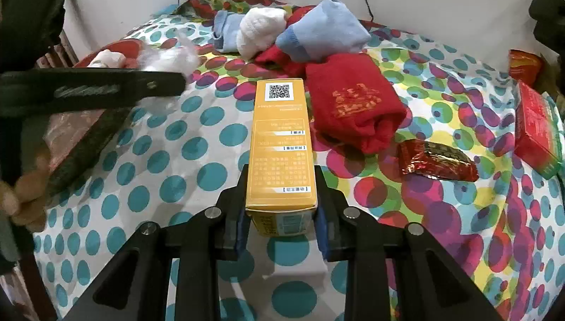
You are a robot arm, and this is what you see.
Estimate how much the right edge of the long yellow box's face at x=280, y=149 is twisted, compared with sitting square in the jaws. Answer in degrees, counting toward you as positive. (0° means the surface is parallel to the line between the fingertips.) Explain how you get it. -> Normal (right, down, forward): [-0.03, -0.53, -0.84]
Line between the fingertips: [1.00, 0.00, 0.01]
Result: 2
